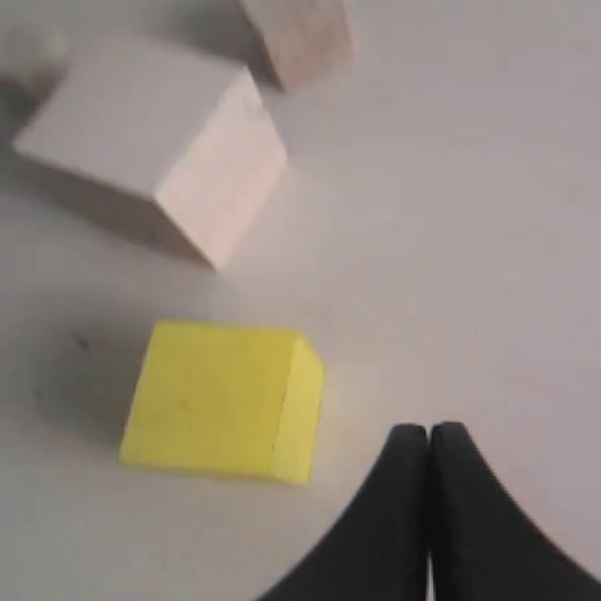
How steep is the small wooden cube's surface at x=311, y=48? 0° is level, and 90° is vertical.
86 degrees

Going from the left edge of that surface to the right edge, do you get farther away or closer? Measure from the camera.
farther away

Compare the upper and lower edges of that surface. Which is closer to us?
the upper edge

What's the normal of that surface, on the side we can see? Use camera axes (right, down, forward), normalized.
(0.39, 0.82, -0.42)

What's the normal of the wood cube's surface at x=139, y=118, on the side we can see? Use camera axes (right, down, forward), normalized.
(-0.23, -0.42, -0.88)

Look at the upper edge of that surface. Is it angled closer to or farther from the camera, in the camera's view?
farther from the camera

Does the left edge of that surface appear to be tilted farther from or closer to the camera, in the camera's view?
farther from the camera

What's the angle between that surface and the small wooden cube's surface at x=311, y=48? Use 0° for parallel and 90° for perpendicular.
86 degrees

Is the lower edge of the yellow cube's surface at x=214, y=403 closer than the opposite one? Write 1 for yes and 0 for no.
1

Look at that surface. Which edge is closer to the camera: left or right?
the right edge

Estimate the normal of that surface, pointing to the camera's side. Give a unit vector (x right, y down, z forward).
(-0.25, -0.41, -0.88)

